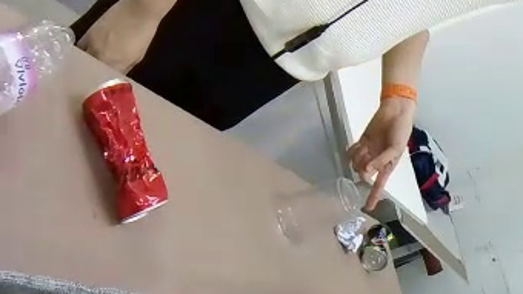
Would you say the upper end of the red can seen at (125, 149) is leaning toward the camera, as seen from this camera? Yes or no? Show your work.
Ends: upper (102, 84); lower (150, 212)
Axis, lower to upper (right, down, forward): (-0.41, -0.90, 0.16)
Result: No.

